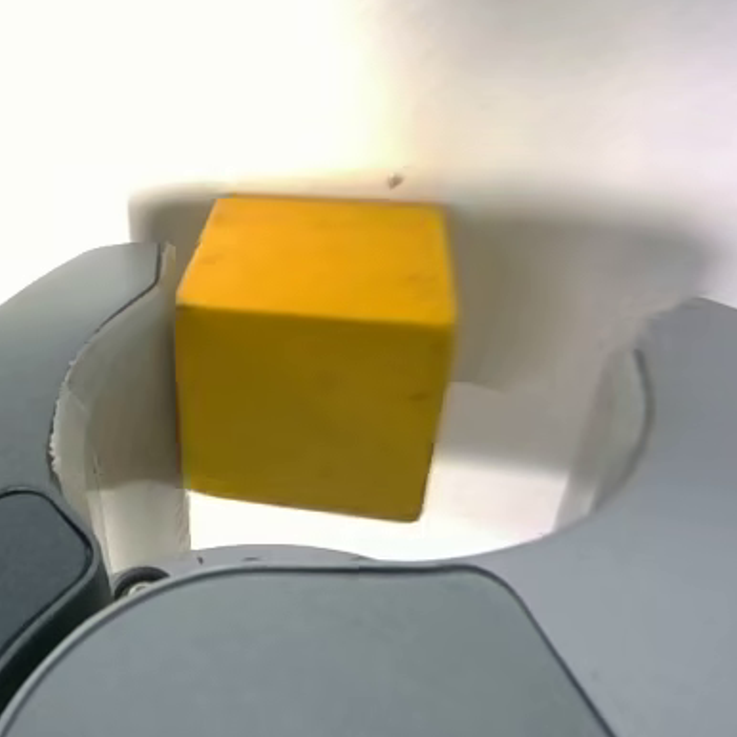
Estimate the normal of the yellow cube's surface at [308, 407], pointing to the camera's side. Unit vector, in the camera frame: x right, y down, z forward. x=0.02, y=0.57, z=-0.82
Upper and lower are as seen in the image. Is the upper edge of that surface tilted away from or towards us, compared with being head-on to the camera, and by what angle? towards us by 38 deg
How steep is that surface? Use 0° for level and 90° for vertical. 5 deg
